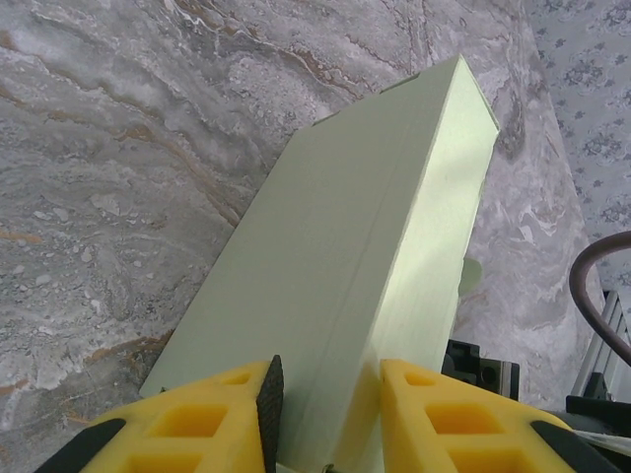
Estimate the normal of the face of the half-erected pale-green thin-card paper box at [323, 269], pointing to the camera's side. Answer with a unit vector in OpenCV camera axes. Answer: (-0.63, -0.58, -0.52)
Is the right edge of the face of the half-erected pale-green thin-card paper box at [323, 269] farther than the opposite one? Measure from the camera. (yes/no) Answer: no
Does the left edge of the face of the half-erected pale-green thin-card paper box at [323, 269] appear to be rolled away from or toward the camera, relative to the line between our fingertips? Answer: away from the camera
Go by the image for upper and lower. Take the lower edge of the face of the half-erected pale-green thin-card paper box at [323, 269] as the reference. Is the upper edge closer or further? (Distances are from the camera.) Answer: further
